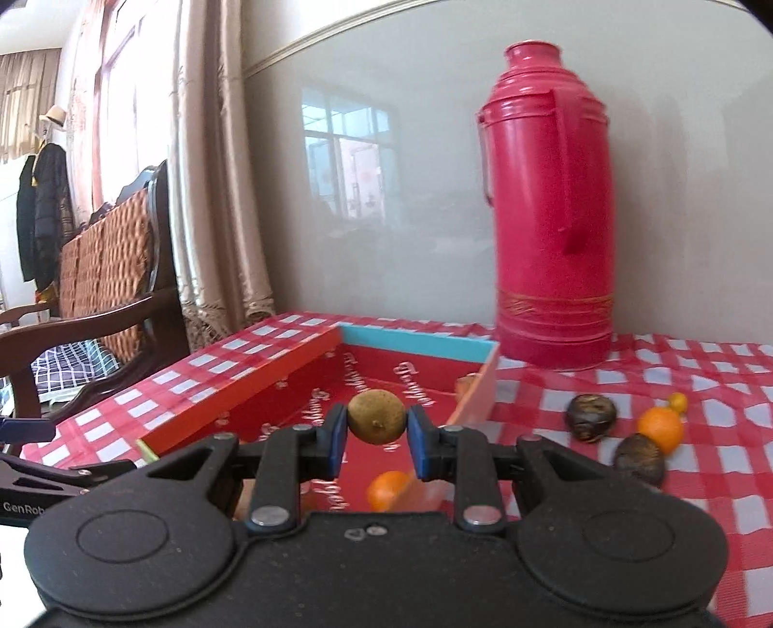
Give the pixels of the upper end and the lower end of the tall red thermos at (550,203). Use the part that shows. (527,40) and (547,370)
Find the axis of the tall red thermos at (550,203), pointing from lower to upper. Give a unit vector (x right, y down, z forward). x=-0.11, y=-0.94, z=-0.32
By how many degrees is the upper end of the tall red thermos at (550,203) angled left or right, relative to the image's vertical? 3 deg left
